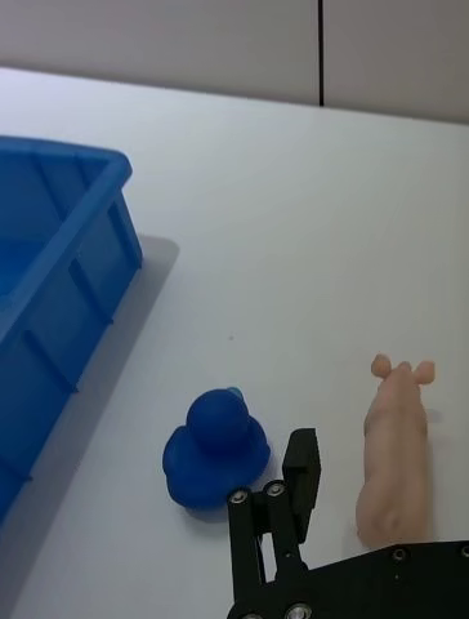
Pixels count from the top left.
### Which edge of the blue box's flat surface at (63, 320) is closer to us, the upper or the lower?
the upper edge

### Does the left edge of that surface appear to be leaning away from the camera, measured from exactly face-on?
no

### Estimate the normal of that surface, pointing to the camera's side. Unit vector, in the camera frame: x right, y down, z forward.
[0.97, 0.14, -0.19]

